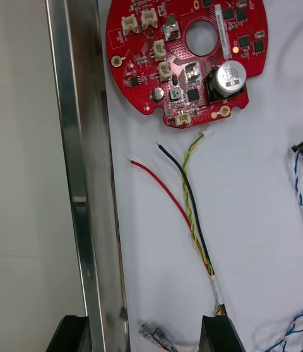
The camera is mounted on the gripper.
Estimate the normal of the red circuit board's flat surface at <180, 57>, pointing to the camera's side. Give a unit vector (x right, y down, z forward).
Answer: (0.03, 0.10, -0.99)
